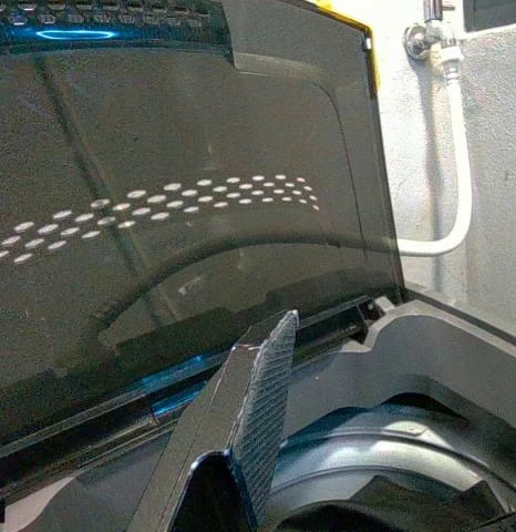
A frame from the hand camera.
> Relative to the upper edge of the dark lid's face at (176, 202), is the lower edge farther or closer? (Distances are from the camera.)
Farther.
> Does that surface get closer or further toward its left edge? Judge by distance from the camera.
Closer.
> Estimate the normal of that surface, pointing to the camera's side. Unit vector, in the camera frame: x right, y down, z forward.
x=0.42, y=0.25, z=-0.87
